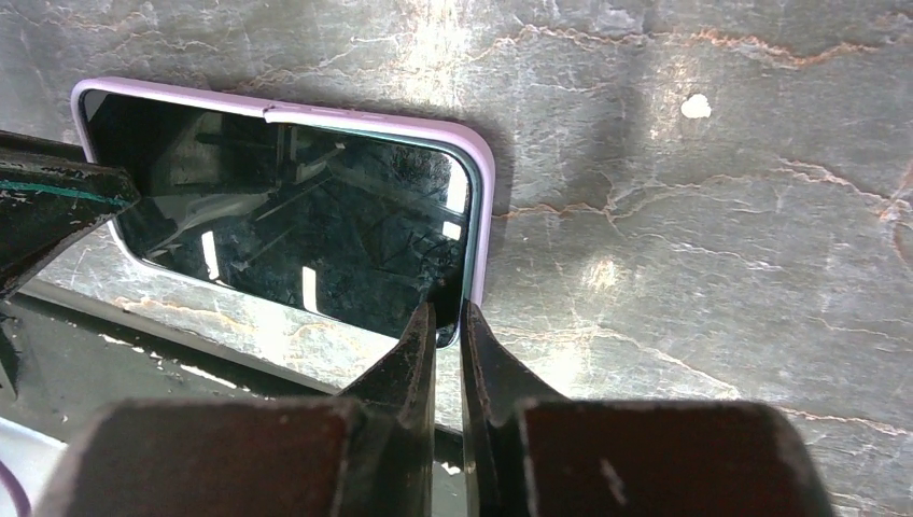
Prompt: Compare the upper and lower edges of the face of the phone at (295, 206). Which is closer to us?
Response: Upper.

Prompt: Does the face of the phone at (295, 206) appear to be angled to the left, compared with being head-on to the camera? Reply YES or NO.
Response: YES

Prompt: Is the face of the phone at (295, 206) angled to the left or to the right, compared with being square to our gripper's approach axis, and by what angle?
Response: 18 degrees left.

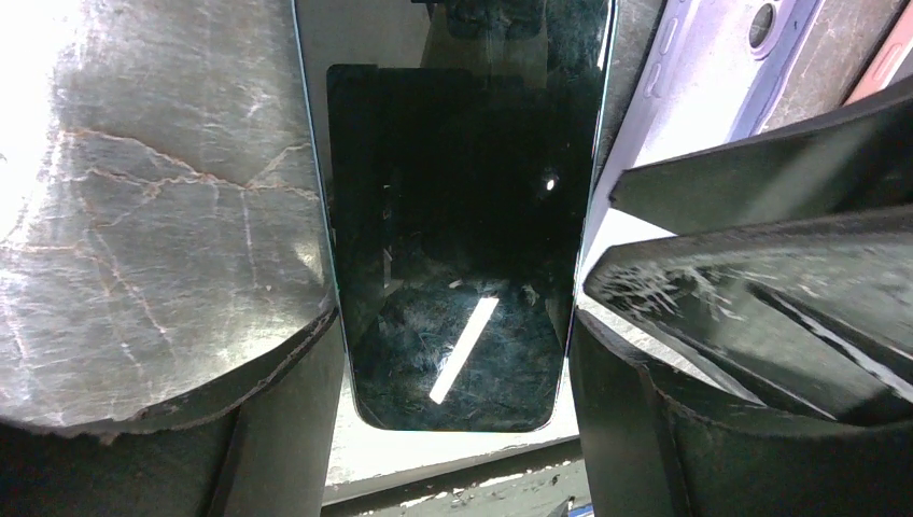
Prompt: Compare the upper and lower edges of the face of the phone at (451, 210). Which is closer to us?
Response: Upper.

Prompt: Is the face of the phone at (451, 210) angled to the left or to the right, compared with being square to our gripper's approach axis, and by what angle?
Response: 1 degree left.

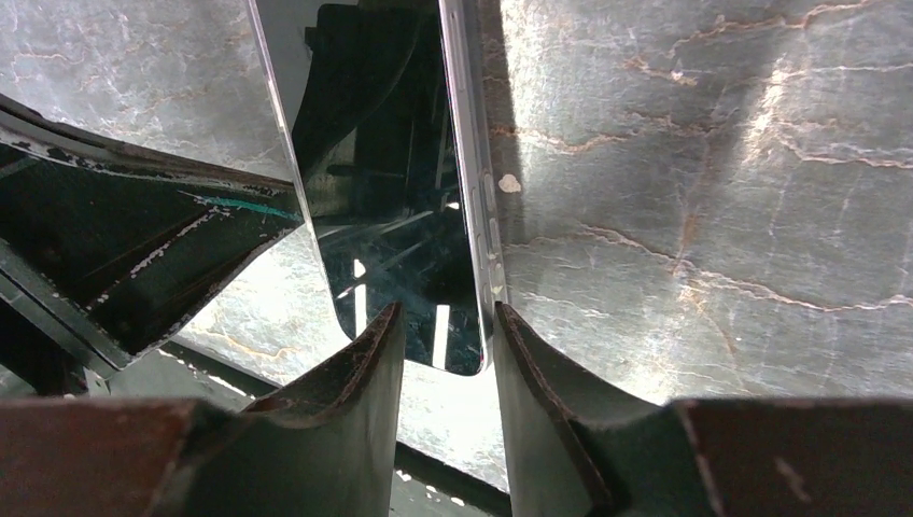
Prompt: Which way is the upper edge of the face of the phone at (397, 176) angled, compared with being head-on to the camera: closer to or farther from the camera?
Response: Closer.

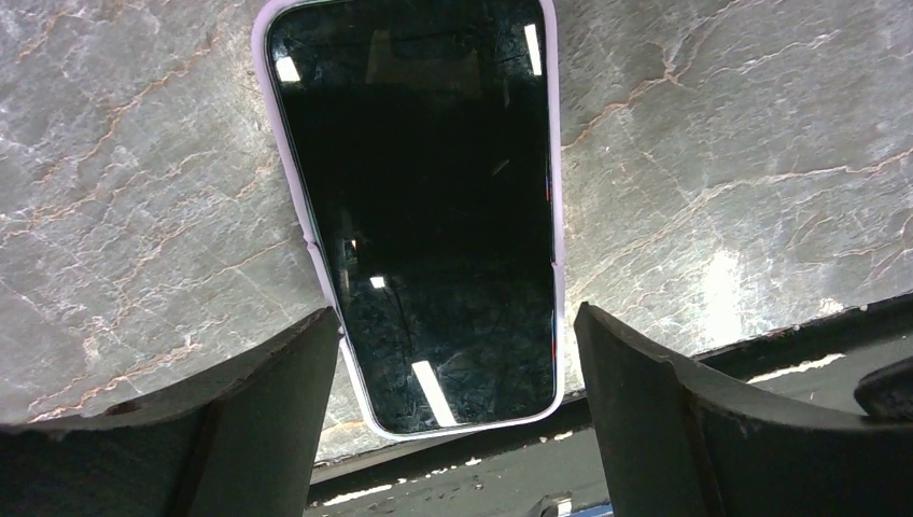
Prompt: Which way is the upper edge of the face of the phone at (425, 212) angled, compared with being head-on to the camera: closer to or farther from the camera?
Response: Closer.

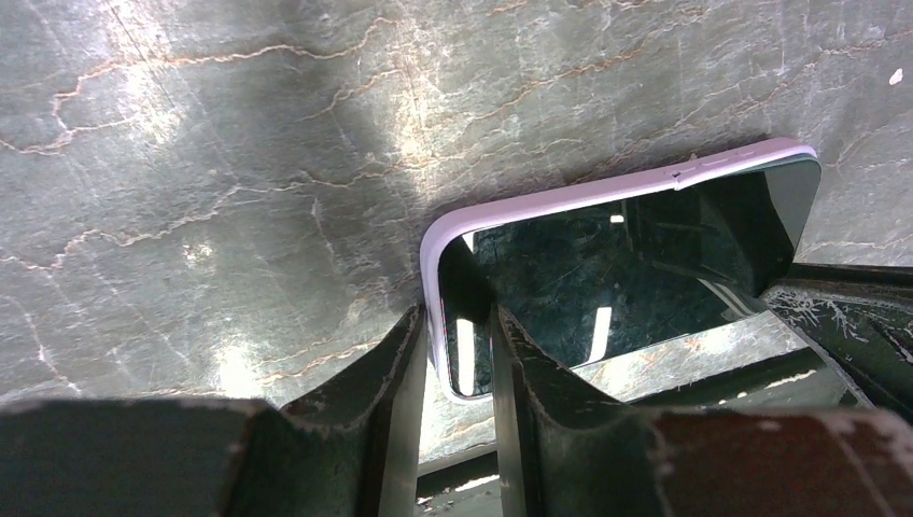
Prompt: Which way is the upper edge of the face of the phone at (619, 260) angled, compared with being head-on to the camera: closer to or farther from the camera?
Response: Closer.

